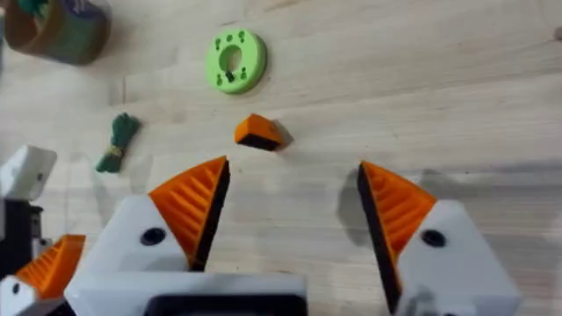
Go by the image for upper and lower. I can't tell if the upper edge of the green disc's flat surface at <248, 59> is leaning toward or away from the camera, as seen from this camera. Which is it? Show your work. Normal (right, down, forward): [-0.44, -0.07, -0.89]
Result: away from the camera
